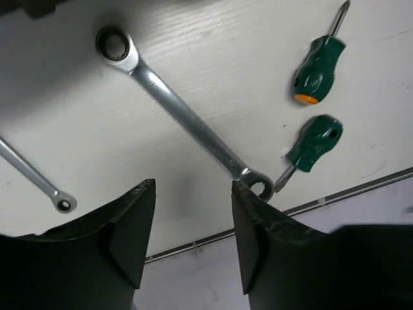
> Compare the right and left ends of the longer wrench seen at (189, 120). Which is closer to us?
Left
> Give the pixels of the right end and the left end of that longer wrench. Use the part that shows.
(269, 199) and (100, 31)
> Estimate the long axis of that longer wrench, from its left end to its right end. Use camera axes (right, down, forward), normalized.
x=0.69, y=0.66, z=0.30
